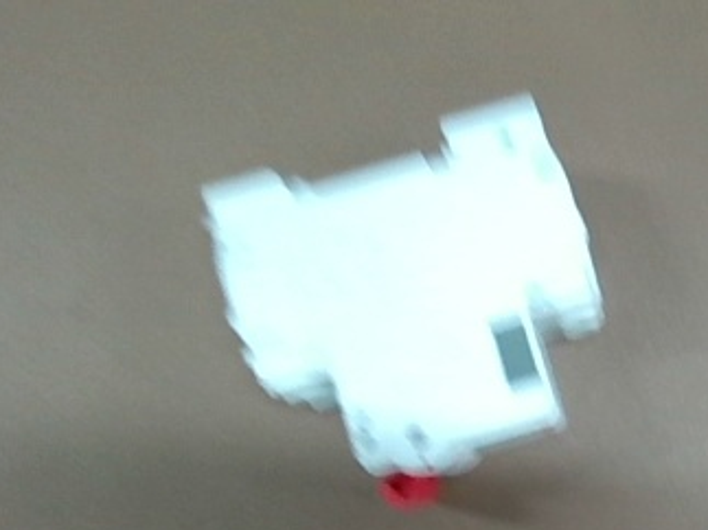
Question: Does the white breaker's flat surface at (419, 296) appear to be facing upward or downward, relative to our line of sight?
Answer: Up

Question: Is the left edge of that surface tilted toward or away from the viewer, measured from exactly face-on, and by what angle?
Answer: Away by 13 degrees

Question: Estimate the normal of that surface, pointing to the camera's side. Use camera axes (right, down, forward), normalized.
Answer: (-0.28, -0.21, -0.94)

